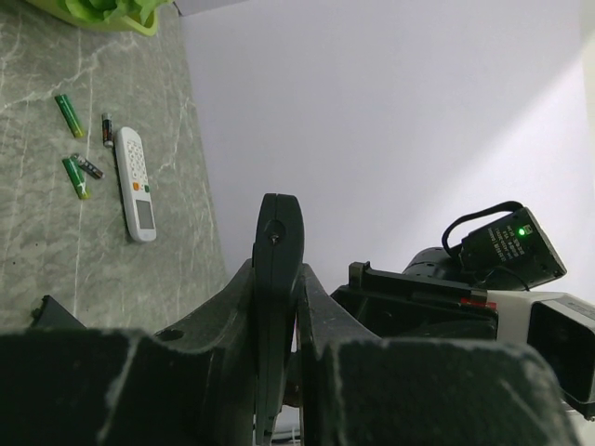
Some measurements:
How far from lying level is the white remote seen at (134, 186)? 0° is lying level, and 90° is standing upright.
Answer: 1 deg
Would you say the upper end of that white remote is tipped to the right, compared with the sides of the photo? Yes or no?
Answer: no
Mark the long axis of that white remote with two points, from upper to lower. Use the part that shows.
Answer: (125, 127) and (143, 242)
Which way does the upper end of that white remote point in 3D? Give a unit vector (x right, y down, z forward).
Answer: x=-0.16, y=-0.99, z=0.00
